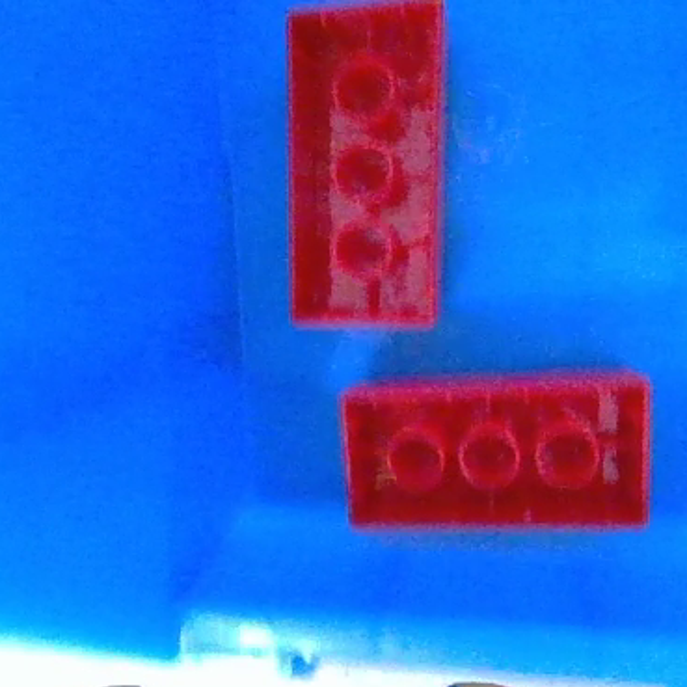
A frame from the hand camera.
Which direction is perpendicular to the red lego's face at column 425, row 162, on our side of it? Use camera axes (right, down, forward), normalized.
[-0.07, 0.08, -0.99]

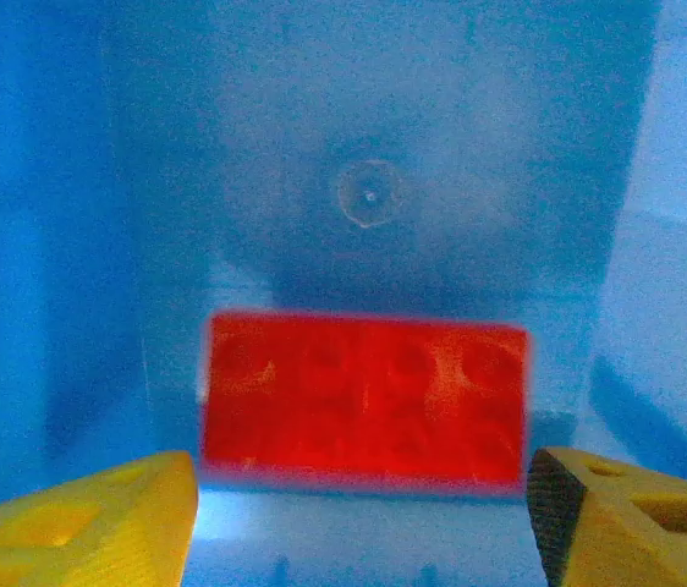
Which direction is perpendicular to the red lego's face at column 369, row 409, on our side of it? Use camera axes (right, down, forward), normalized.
[-0.03, -0.03, -1.00]

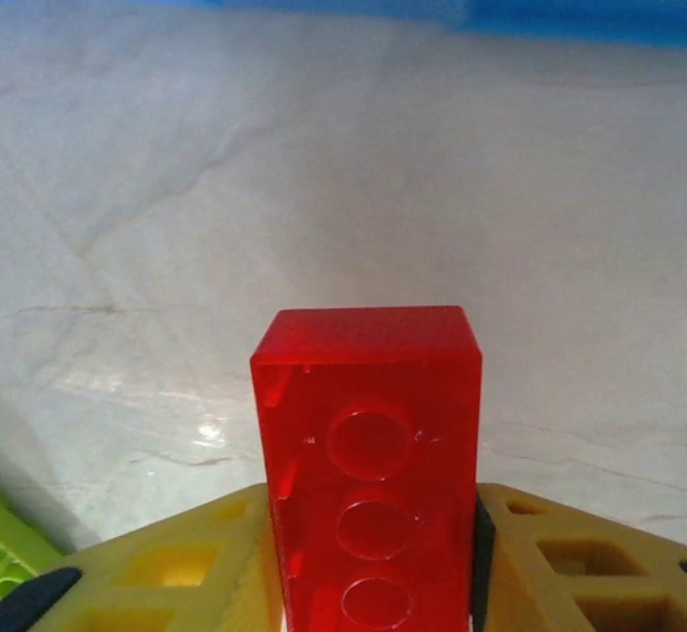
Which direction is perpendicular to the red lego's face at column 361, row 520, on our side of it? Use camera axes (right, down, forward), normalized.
[-0.03, 0.31, -0.95]

